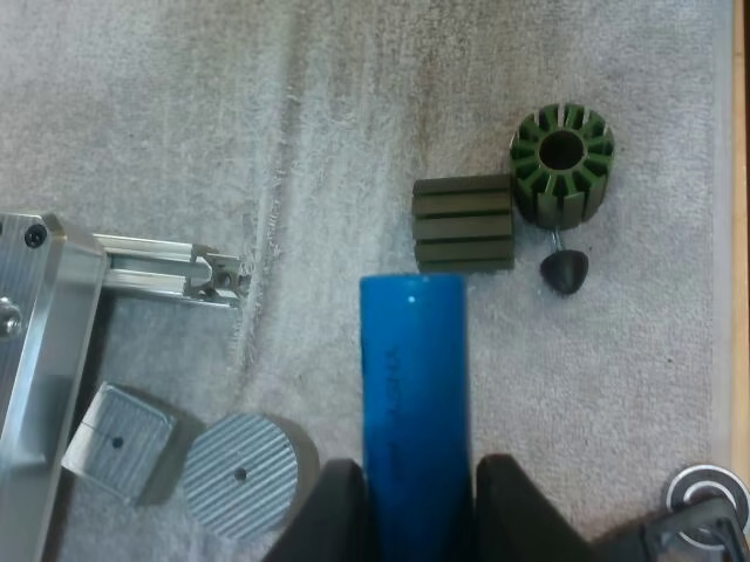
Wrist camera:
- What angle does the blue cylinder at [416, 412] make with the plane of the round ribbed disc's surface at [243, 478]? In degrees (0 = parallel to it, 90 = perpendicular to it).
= 10 degrees.
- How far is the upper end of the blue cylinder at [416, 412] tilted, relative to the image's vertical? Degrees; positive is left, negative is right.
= 2
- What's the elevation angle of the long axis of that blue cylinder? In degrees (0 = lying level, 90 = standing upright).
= 10 degrees.
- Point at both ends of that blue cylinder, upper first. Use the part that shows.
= [410, 274] and [422, 561]
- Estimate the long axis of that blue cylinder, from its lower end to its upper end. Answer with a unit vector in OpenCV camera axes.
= [-0.04, -1.00, 0.07]
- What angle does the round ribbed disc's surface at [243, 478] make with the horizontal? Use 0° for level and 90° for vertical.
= 0 degrees.
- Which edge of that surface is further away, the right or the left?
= The left edge.
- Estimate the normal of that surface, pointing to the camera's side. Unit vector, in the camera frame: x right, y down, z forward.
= [-0.22, -0.23, -0.95]
